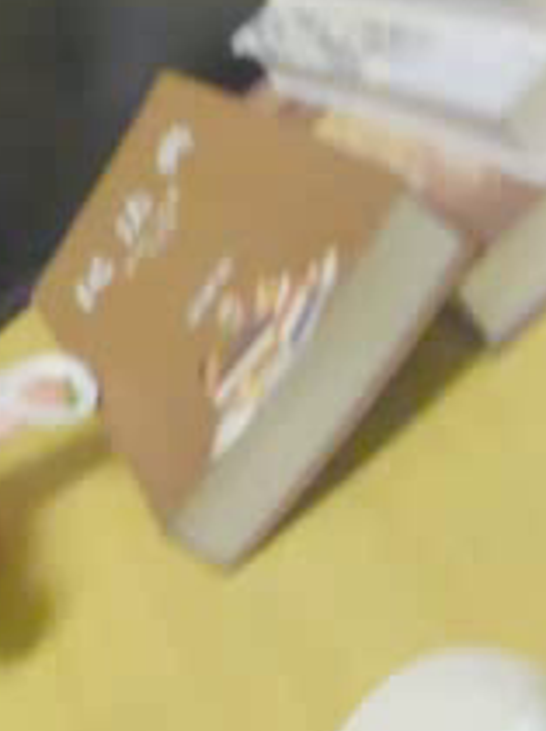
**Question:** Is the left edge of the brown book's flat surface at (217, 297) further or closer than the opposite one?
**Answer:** Further

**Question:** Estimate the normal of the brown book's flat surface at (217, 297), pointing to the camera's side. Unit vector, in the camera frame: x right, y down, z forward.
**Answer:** (-0.72, -0.47, -0.51)

